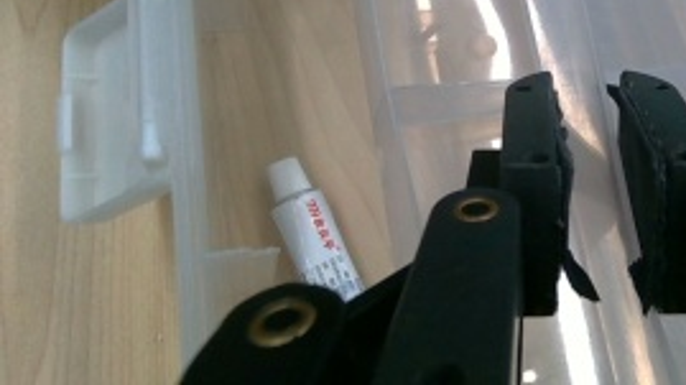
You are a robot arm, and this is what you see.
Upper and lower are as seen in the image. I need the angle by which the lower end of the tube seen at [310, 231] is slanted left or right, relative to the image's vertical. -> Right by 26 degrees.
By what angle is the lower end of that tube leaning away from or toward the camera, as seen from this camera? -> Toward the camera by 8 degrees.
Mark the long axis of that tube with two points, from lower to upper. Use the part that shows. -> [344, 302] and [276, 160]
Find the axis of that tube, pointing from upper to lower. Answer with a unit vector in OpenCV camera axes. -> (0.45, 0.88, -0.16)
